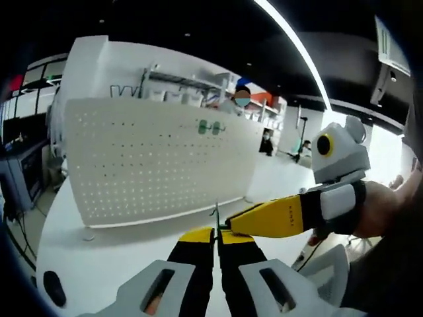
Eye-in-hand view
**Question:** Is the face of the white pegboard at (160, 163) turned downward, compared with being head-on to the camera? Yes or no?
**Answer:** Yes.

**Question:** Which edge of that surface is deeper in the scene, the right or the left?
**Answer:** The right edge.

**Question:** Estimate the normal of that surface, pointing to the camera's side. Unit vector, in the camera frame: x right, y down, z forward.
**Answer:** x=0.58, y=0.30, z=-0.76

